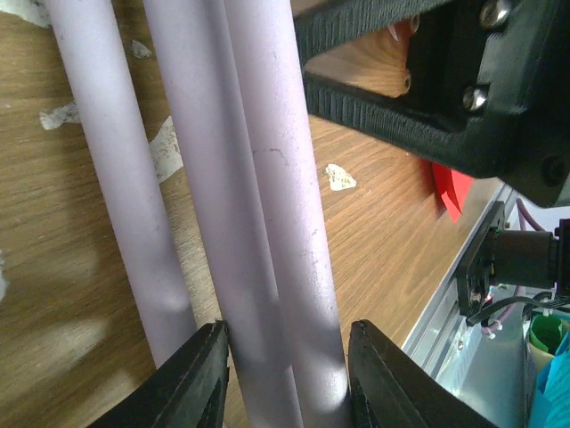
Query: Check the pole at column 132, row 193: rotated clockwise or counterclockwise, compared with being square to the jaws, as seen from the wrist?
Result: CCW.
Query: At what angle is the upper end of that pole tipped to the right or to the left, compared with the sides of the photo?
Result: 16° left.
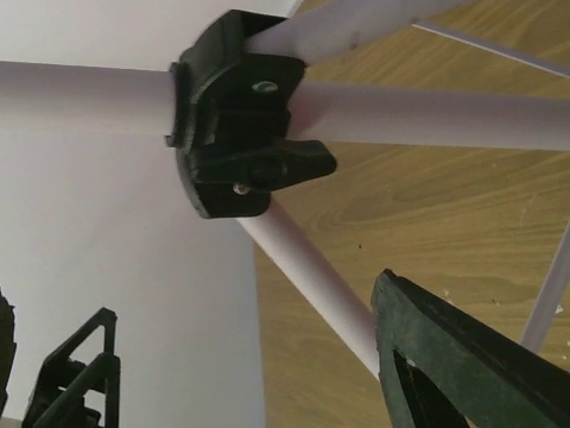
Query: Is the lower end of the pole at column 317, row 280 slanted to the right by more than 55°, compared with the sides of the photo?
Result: No.
